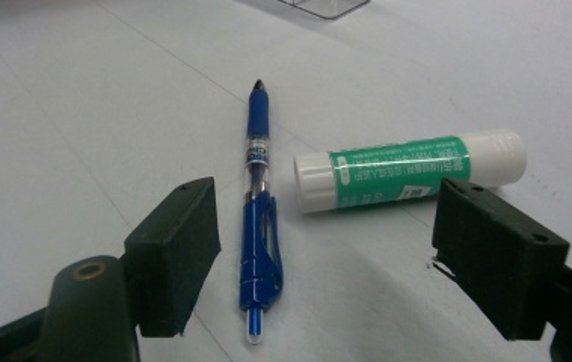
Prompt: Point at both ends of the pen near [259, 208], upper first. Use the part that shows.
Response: [257, 80] and [261, 344]

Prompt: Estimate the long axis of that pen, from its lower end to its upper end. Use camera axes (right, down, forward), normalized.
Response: (-0.06, -0.79, 0.61)

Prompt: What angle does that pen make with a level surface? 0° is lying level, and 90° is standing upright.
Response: 2 deg

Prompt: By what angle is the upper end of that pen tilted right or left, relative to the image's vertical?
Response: 1 deg left

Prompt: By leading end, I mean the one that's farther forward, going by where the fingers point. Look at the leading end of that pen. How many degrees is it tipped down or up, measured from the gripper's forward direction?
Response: 35 deg up

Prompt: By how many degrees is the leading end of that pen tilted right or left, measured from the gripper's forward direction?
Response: 6 deg left

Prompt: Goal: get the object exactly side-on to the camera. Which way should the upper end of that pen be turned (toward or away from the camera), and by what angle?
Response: turn it 39 deg toward the camera

